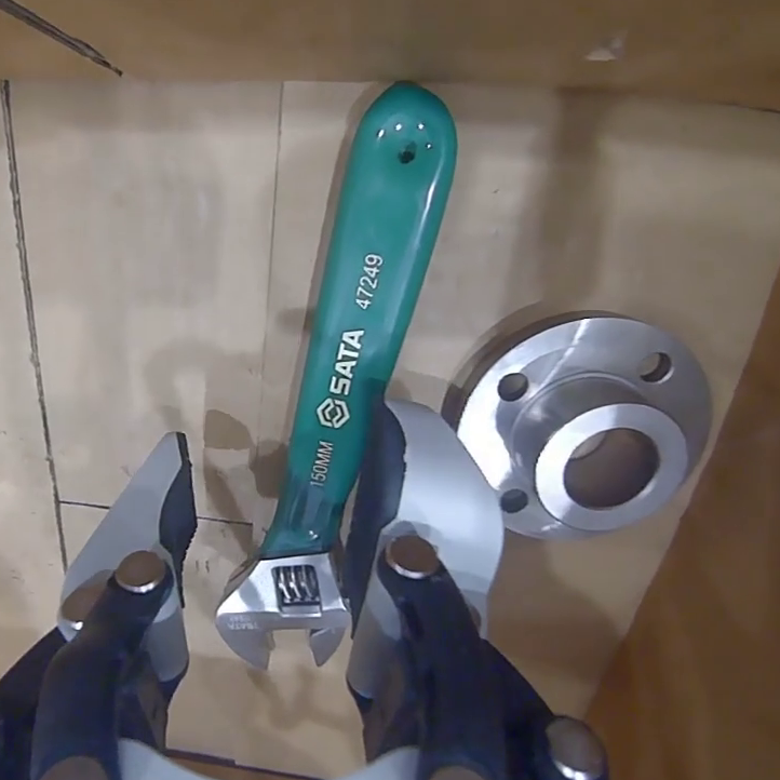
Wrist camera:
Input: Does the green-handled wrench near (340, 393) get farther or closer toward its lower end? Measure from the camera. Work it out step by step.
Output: Ends: lower (262, 668); upper (423, 86)
Axis, upper to lower (right, down, forward): [-0.28, 0.93, 0.25]
Result: Farther
